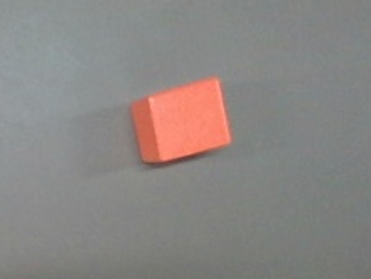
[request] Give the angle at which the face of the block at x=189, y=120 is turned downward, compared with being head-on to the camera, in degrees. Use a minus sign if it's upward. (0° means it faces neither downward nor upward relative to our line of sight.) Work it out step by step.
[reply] Normal (right, down, forward): (0.29, -0.02, -0.96)
Result: -3
